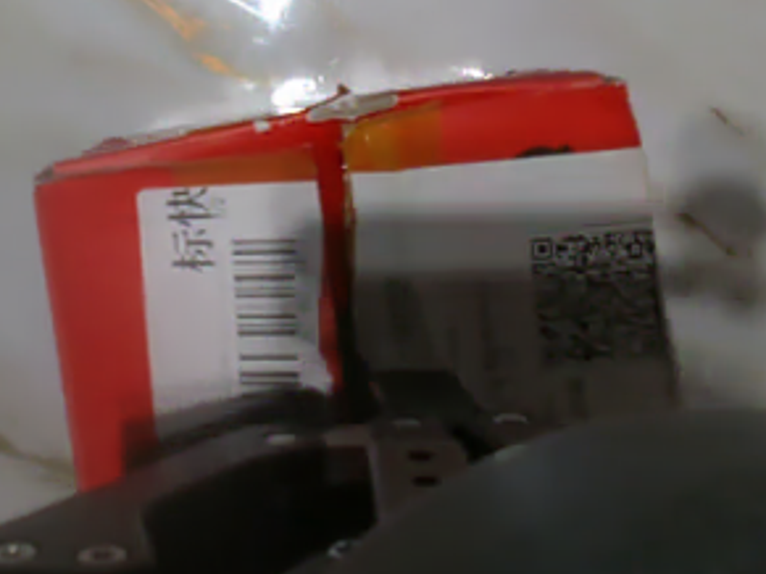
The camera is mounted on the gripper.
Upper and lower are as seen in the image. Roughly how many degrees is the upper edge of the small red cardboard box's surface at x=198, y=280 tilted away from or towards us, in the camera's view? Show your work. Normal (right, down, forward): [-0.04, 0.17, -0.99]
Result: 10 deg towards
